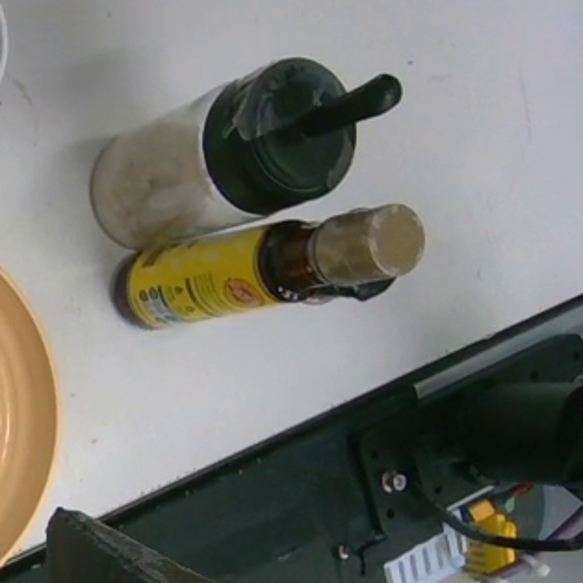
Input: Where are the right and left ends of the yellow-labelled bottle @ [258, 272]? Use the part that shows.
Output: [425, 242] and [116, 298]
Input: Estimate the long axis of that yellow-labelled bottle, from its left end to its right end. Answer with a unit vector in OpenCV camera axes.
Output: x=0.75, y=-0.10, z=-0.65
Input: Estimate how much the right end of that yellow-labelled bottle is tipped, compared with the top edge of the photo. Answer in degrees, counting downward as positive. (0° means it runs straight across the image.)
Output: -10
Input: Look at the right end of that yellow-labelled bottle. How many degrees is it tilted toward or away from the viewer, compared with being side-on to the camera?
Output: 43° toward
